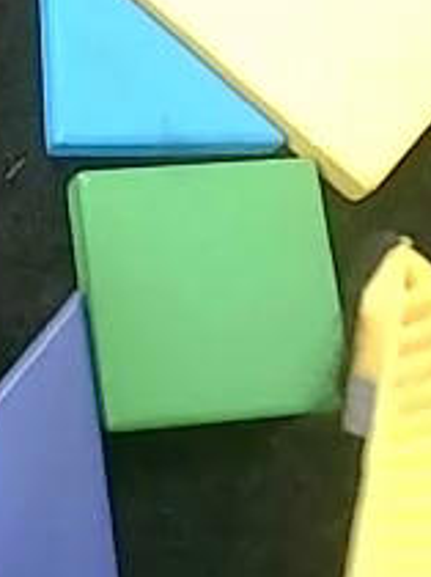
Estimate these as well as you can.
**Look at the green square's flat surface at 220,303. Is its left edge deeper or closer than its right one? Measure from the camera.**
Closer.

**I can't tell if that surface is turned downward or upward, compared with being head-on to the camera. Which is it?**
Up.

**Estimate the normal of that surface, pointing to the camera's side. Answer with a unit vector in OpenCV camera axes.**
[0.30, -0.17, -0.94]

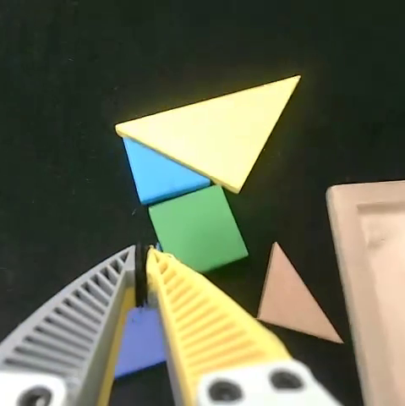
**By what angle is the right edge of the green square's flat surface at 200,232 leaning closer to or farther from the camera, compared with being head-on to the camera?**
5° farther.

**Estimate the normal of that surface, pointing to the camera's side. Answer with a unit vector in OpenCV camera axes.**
[0.09, -0.27, -0.96]

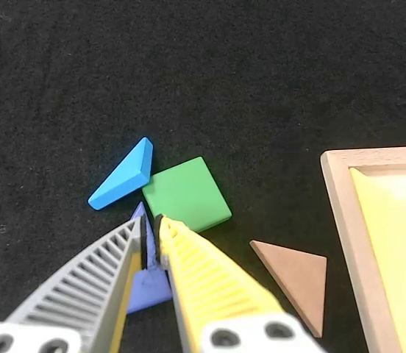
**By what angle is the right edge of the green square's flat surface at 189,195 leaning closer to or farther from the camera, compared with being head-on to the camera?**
4° farther.

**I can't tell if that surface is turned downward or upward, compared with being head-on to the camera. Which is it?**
Up.

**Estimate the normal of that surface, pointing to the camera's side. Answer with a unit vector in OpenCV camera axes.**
[0.11, -0.37, -0.92]

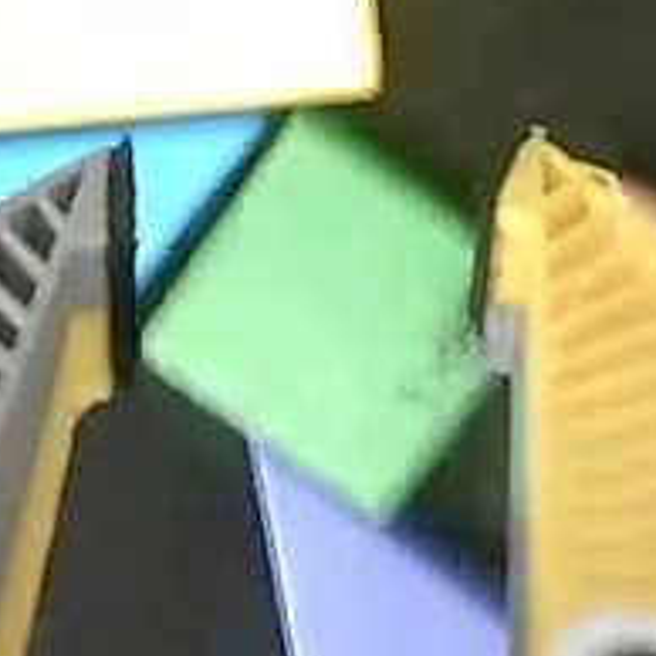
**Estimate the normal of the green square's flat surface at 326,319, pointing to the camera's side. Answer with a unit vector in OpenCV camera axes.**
[-0.09, 0.39, -0.92]

